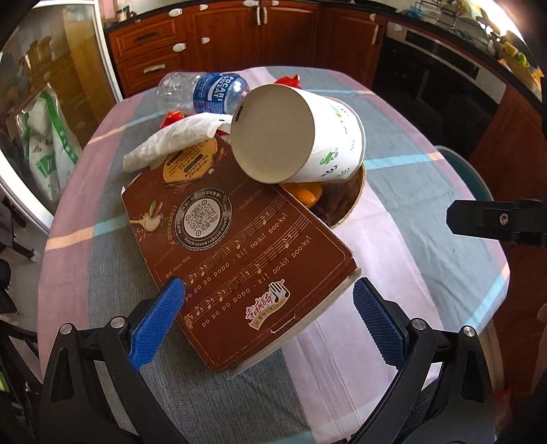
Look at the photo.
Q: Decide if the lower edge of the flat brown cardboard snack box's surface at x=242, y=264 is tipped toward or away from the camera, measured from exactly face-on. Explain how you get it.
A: Normal (right, down, forward): [-0.24, -0.38, -0.89]
Result: toward the camera
